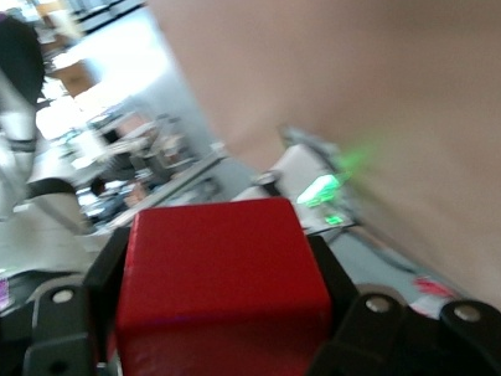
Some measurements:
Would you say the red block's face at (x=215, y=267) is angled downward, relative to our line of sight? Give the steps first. Normal (right, down, forward): [0.00, -0.84, -0.54]
Result: no
